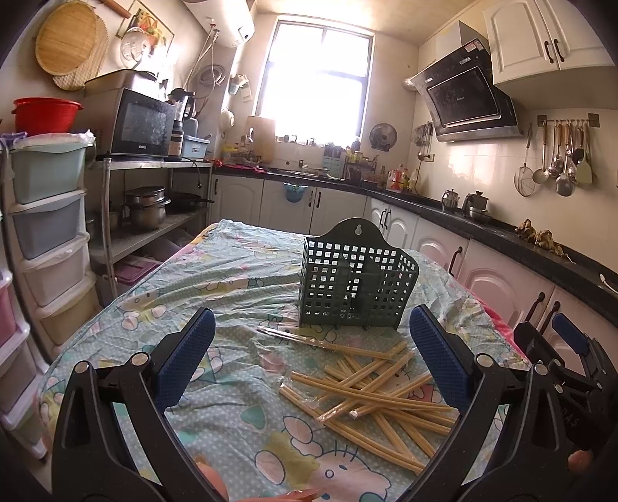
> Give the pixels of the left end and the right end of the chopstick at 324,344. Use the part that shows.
256,327 and 392,356
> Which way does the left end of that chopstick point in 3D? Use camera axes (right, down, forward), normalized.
(-0.96, -0.17, 0.21)
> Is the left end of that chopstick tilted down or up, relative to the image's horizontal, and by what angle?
12° up
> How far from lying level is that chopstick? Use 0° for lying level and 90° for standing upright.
4°
